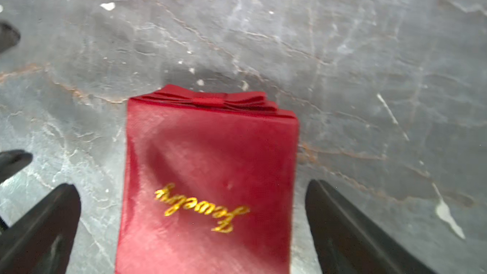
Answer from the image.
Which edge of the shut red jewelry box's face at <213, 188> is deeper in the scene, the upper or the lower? Lower.
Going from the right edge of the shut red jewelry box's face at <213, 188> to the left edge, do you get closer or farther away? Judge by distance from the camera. Farther away.
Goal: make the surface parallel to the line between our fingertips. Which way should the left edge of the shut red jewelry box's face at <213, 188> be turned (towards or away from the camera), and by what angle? Turn it 17° towards the camera.
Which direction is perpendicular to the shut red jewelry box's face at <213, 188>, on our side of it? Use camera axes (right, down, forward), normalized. [-0.09, 0.23, -0.97]
